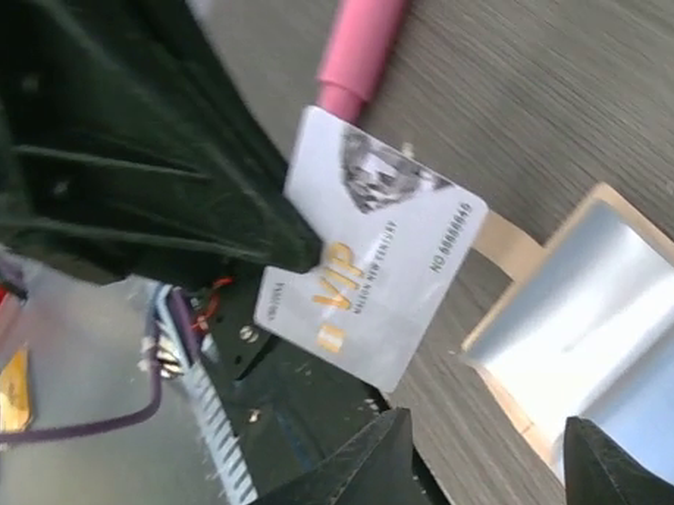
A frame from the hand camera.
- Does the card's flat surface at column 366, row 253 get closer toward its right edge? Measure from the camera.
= Yep
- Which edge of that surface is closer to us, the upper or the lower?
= Upper
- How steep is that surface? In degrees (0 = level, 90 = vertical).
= 47°
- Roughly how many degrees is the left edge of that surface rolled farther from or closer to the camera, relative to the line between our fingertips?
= Farther by 12°
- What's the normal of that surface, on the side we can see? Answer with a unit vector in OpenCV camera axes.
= [-0.40, 0.41, -0.82]
